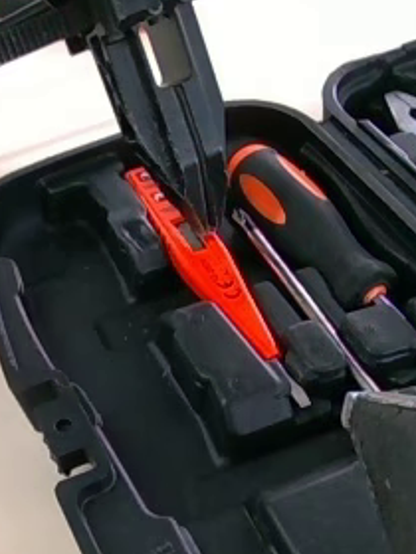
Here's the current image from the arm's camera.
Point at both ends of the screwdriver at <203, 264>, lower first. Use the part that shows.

<278, 358> and <128, 171>

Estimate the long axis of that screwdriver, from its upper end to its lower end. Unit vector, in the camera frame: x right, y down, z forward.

[0.52, 0.65, -0.55]

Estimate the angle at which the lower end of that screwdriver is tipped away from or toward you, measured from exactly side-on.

35° toward me

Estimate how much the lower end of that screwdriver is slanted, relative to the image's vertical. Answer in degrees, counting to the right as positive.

39

